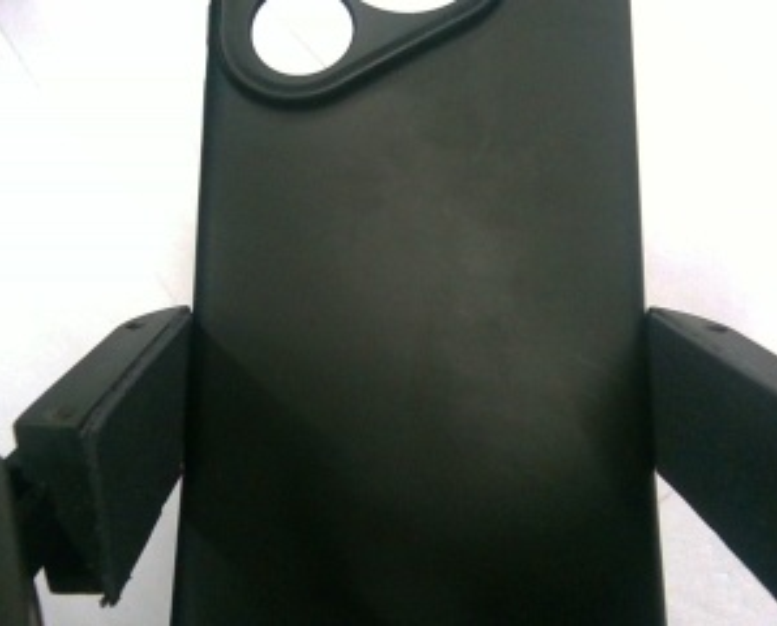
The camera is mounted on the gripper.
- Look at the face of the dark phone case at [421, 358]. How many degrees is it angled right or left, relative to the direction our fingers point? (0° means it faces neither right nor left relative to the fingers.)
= left by 1°
